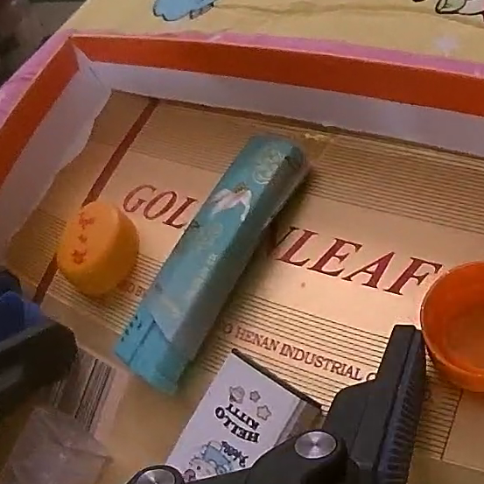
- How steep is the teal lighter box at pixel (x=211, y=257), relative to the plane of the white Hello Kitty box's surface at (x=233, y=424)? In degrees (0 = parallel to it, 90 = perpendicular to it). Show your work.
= Ends: upper (x=289, y=138); lower (x=142, y=380)
Axis, lower to upper (right, down, forward): [0.52, -0.81, 0.28]
Other normal: [-0.43, -0.42, -0.80]
Result: 6°
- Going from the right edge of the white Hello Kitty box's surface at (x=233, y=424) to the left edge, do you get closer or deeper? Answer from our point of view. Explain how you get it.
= Normal (right, down, forward): [-0.43, -0.42, -0.80]
Result: deeper
